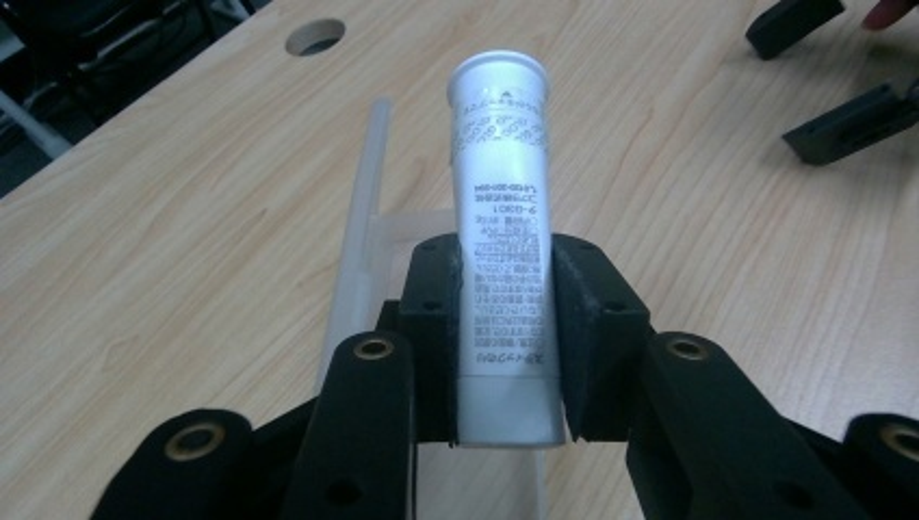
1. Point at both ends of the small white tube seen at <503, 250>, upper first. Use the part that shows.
<496, 51> and <509, 447>
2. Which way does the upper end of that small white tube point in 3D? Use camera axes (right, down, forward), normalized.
x=0.00, y=-0.93, z=0.37
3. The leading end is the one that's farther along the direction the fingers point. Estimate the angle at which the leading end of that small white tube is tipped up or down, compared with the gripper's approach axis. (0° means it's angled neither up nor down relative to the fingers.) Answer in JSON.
{"direction": "up", "degrees": 50}
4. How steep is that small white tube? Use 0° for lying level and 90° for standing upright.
11°
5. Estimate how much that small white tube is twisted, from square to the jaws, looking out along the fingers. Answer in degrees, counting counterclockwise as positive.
0
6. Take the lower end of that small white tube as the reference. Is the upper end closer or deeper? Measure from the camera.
Deeper
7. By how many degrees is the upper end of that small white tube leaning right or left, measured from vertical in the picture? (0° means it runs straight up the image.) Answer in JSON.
{"direction": "left", "degrees": 2}
